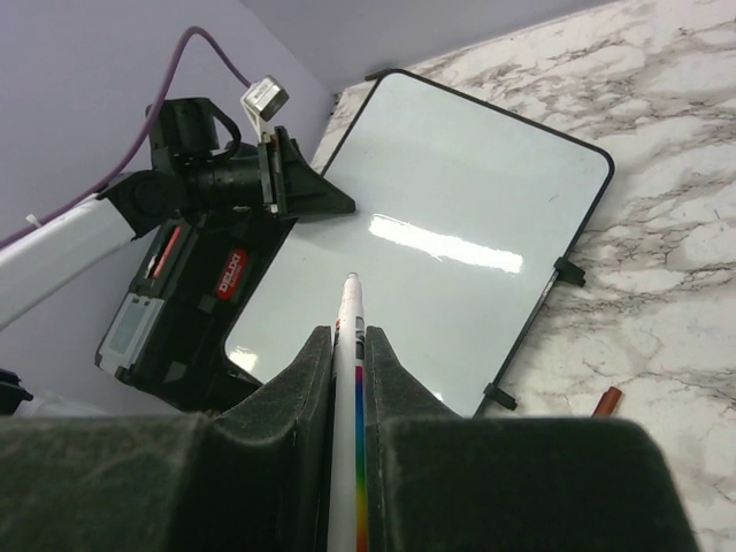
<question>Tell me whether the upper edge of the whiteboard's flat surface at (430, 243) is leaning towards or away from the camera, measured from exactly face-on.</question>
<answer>away</answer>
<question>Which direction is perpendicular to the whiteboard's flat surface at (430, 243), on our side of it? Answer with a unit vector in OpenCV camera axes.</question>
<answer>[-0.23, -0.22, -0.95]</answer>
